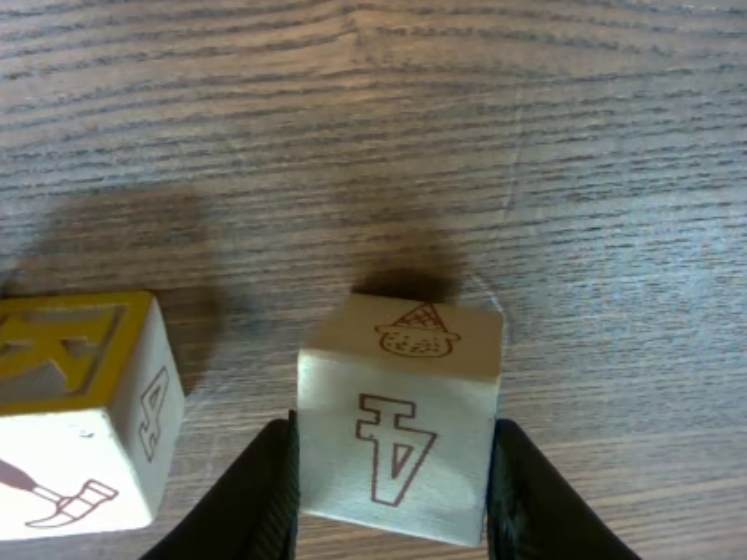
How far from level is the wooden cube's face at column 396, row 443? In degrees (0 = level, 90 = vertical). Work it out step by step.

Normal (right, down, forward): x=-0.22, y=0.25, z=-0.94
Up: x=0.07, y=0.58, z=-0.81
Result: 27°

